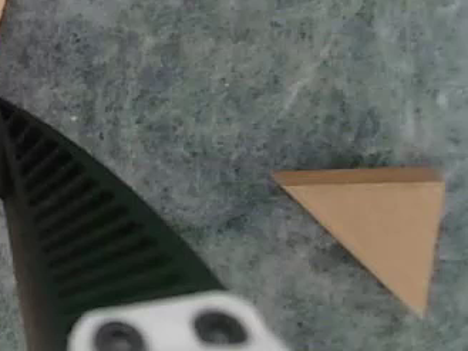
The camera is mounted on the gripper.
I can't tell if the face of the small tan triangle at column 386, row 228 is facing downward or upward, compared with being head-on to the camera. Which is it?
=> down
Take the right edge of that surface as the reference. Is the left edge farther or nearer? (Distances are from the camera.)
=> nearer
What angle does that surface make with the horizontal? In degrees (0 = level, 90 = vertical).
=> 6°
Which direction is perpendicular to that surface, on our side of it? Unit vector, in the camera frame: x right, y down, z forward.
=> (0.33, 0.41, -0.85)
